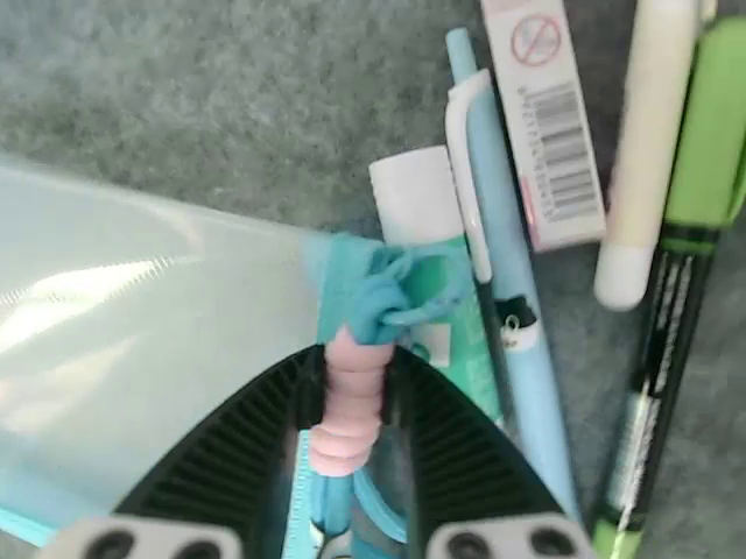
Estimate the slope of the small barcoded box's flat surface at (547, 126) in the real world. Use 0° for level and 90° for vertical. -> 7 deg.
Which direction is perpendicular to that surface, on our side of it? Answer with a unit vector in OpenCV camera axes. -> [-0.21, 0.11, -0.97]
